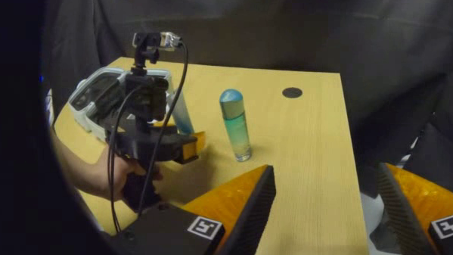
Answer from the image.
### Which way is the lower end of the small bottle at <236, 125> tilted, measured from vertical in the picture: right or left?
Right

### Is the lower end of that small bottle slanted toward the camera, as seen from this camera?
No

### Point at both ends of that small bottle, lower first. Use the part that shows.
<245, 161> and <229, 89>

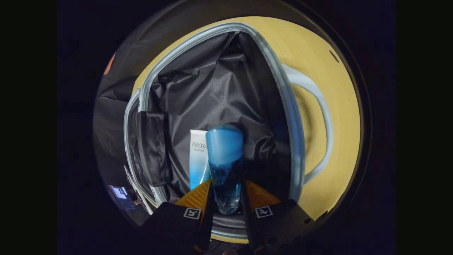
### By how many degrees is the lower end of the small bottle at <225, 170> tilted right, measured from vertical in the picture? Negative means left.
4

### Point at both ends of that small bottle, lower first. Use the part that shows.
<228, 214> and <223, 124>

